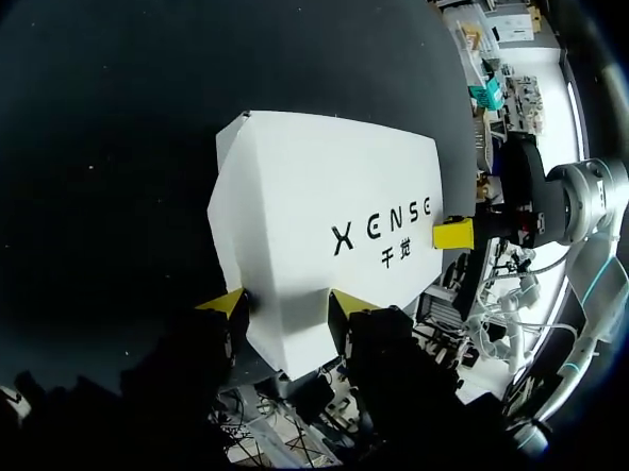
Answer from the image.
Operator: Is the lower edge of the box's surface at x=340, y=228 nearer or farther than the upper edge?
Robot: Farther.
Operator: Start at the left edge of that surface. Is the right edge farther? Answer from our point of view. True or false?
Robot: True.
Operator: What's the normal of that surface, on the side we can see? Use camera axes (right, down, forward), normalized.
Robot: x=0.64, y=0.14, z=-0.75
